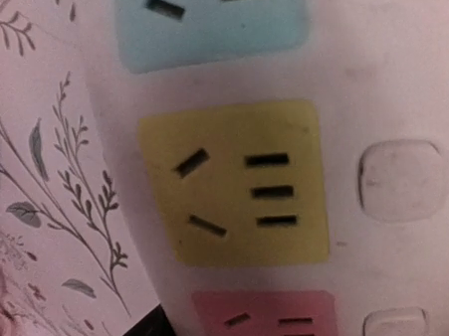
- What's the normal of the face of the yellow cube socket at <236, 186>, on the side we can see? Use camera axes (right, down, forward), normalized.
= [-0.27, 0.39, -0.88]
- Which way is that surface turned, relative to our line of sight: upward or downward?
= down
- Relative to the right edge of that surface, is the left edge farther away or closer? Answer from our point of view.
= farther away
